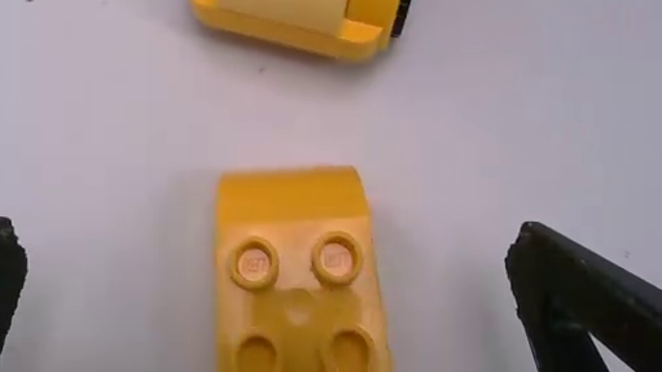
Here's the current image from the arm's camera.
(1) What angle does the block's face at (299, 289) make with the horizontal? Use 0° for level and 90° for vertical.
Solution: 2°
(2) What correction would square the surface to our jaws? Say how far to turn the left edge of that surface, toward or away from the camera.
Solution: Turn it toward the camera by 2°
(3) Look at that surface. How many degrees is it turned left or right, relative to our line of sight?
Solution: Right by 2°
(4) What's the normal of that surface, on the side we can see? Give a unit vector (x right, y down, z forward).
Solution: [0.08, -0.30, -0.95]
